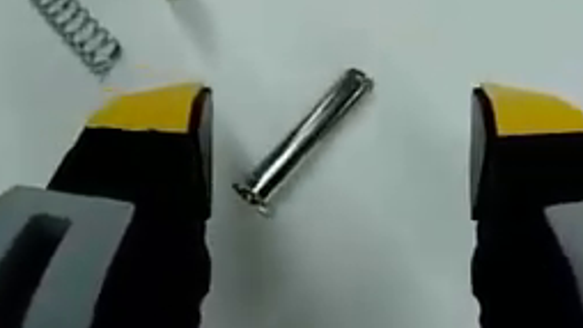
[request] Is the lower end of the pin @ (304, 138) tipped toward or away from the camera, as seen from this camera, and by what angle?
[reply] toward by 8°
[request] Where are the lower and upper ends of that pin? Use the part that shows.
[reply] (244, 200) and (362, 72)
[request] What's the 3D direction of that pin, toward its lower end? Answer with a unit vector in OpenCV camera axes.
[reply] [-0.66, 0.75, -0.07]
